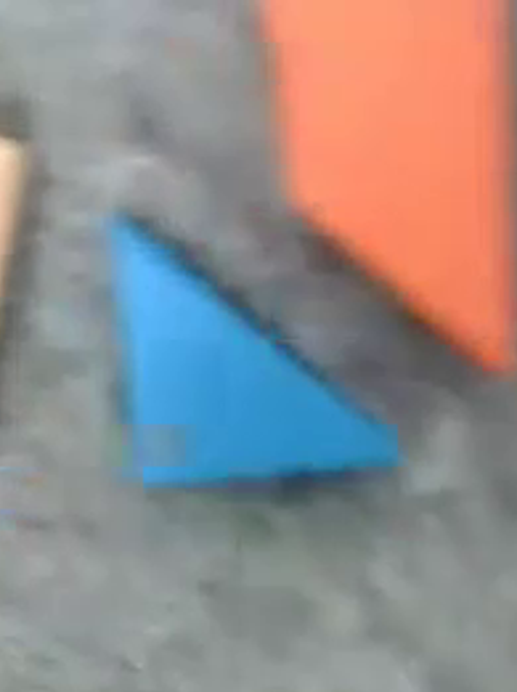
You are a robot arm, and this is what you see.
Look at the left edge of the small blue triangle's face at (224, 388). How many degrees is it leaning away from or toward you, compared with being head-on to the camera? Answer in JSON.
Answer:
{"direction": "toward", "degrees": 5}
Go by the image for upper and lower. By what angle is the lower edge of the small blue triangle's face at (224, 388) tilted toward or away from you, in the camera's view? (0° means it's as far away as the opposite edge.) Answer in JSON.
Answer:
{"direction": "away", "degrees": 5}
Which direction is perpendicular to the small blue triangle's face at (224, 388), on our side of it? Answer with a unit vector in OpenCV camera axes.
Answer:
(0.11, 0.05, -0.99)
